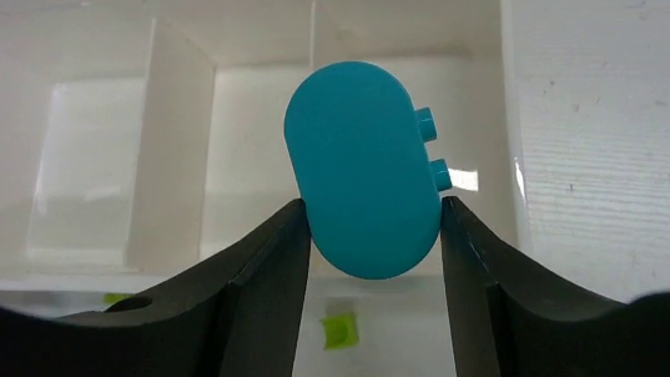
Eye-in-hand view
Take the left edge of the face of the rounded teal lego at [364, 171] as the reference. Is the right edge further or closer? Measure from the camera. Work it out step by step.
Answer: Normal (right, down, forward): x=-0.20, y=0.09, z=-0.97
Result: closer
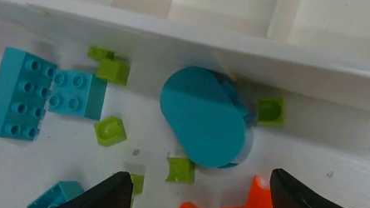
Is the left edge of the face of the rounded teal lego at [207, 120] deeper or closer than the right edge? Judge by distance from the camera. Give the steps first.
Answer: Normal (right, down, forward): x=-0.34, y=-0.20, z=-0.92
Result: deeper
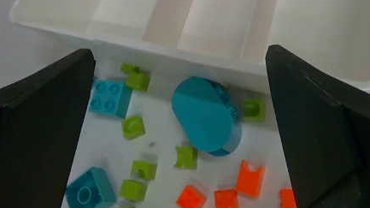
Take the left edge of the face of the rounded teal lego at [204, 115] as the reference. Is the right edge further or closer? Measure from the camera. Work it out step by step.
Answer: Normal (right, down, forward): x=-0.37, y=-0.24, z=-0.89
Result: closer
